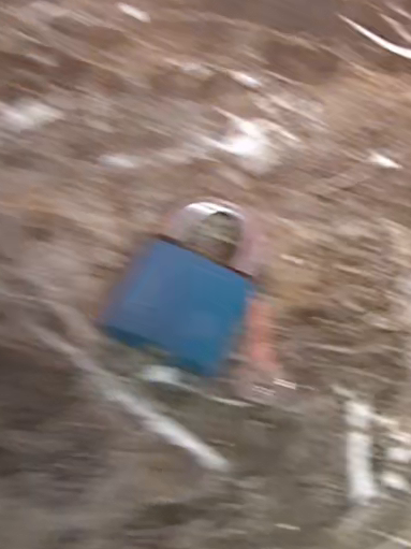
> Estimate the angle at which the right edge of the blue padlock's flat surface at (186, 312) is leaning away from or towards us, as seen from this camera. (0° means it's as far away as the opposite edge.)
0°.
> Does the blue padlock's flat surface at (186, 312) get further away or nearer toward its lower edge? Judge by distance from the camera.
Nearer.
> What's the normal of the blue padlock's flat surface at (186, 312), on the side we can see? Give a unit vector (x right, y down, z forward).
[0.03, -0.44, -0.90]
